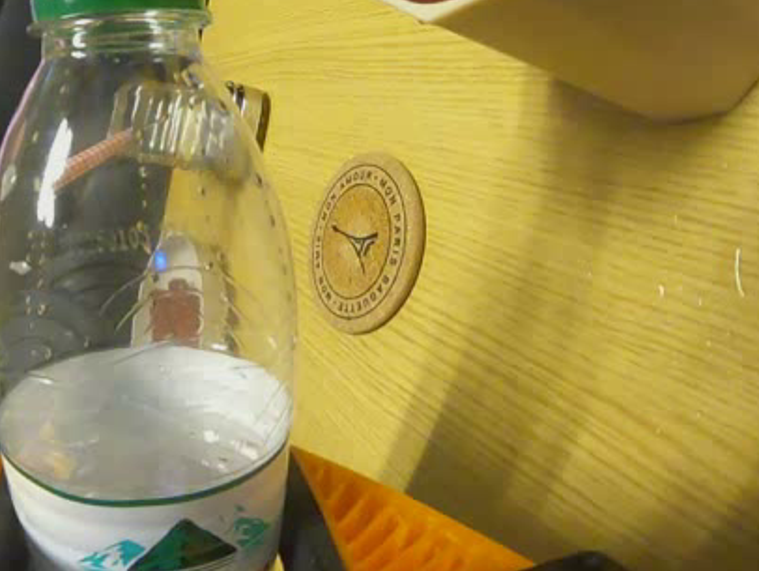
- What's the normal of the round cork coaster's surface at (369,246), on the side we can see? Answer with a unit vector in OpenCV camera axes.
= [-0.77, -0.13, -0.63]
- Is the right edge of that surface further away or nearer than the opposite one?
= Nearer.
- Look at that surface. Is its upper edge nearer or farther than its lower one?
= Farther.
